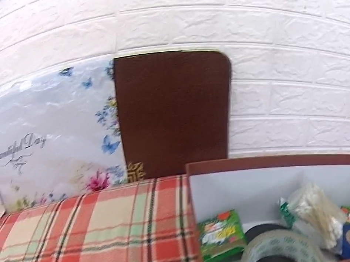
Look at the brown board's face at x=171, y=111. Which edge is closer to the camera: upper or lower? upper
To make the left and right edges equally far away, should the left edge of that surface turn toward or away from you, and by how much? 0 degrees
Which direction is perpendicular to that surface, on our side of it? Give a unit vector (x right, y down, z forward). [0.02, 0.26, -0.97]
